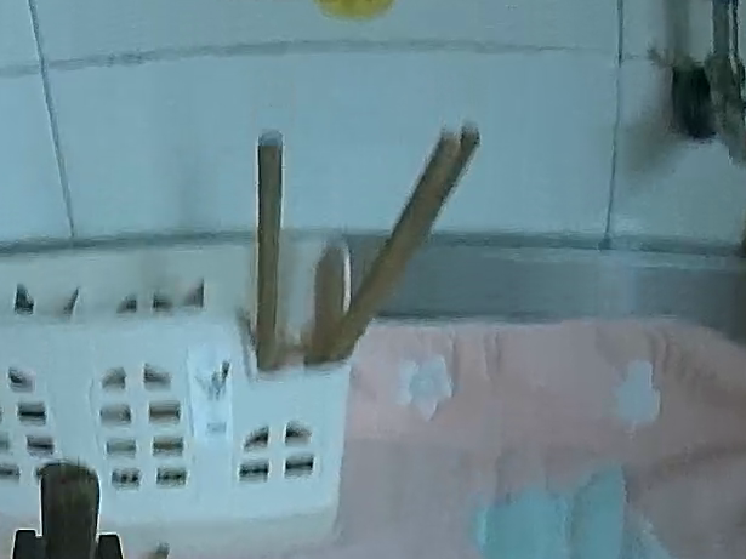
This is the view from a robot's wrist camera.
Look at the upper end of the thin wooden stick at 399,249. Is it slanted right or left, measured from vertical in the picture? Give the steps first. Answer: Ends: upper 470,124; lower 323,371
Result: Right
